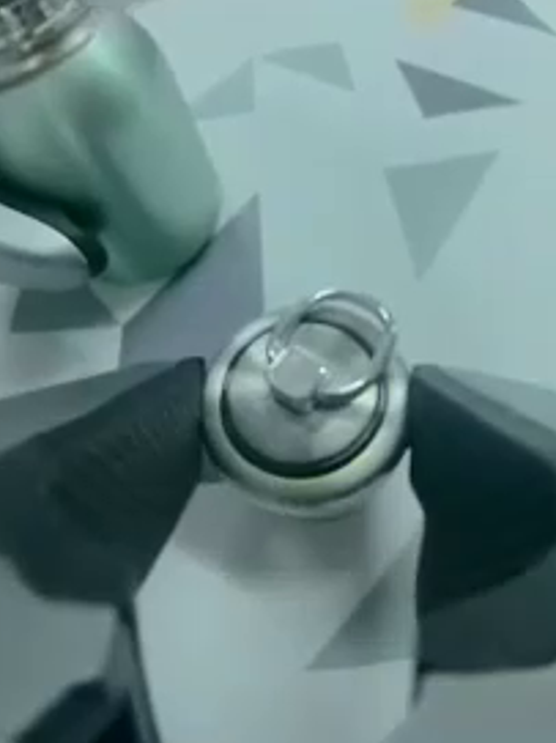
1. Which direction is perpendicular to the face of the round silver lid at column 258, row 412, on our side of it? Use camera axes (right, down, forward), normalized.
[-0.19, -0.12, -0.97]
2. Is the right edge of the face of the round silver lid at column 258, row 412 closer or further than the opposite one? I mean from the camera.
closer
